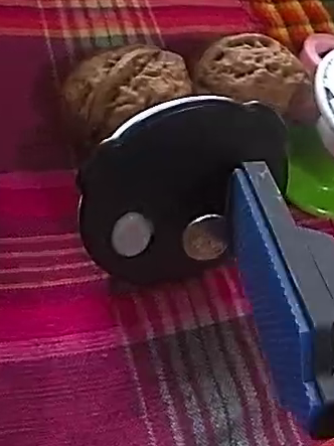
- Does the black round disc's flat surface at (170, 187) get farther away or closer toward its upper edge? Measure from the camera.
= Closer
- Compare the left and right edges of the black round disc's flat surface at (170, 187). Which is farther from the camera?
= Right
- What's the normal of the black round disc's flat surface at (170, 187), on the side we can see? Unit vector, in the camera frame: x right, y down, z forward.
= x=0.42, y=0.47, z=-0.78
